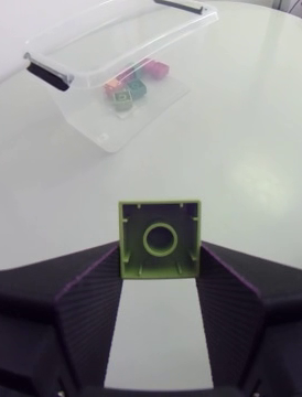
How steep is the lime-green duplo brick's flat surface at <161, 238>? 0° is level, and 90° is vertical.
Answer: 23 degrees.
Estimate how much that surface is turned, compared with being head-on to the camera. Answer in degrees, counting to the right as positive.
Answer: 0
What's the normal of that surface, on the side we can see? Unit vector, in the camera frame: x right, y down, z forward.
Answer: [-0.04, -0.05, -1.00]
